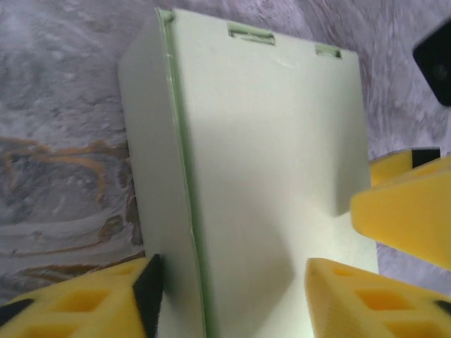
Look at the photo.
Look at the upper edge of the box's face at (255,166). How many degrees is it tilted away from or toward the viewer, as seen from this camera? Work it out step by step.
Normal (right, down, forward): [0.58, -0.04, -0.82]
Result: away by 3 deg
